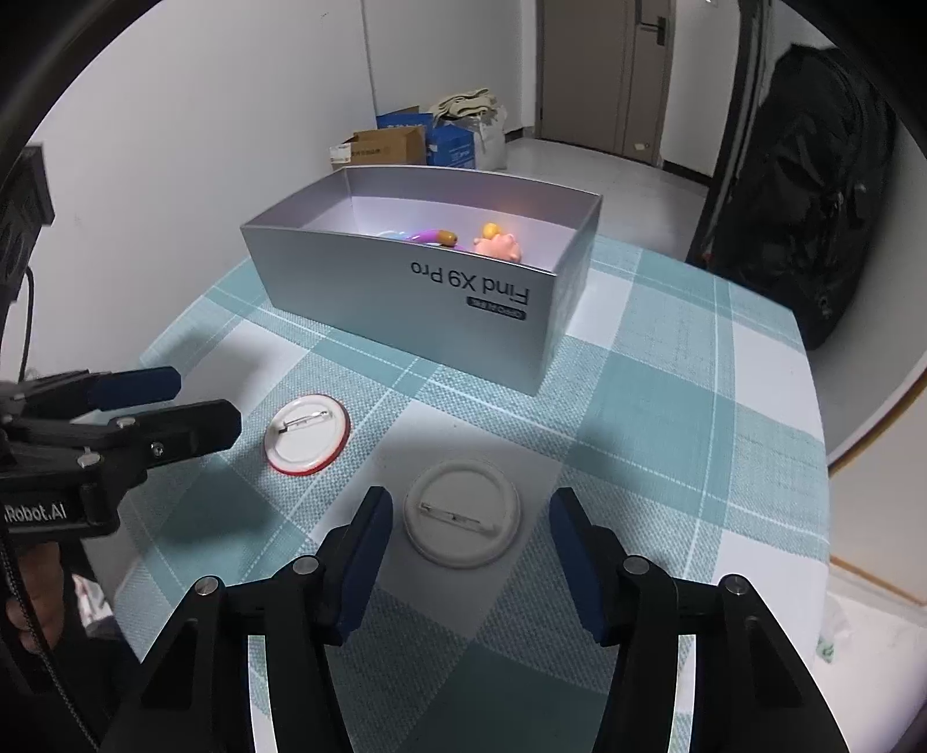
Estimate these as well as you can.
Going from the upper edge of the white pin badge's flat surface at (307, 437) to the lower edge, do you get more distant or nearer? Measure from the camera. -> nearer
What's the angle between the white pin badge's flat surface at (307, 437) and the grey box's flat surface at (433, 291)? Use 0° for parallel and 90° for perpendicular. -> 89 deg
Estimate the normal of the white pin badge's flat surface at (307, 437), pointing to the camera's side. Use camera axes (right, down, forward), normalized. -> x=-0.05, y=-0.65, z=-0.76
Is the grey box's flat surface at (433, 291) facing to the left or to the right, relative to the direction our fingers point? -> left
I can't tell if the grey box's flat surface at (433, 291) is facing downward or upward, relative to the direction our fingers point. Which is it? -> down
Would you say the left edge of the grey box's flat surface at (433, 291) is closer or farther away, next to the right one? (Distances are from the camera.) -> farther away
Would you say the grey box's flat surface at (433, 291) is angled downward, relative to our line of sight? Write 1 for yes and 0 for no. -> 1
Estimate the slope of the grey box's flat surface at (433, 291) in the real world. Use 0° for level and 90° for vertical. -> 89 deg
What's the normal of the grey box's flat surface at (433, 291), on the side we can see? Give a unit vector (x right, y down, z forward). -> x=-0.45, y=0.68, z=-0.57
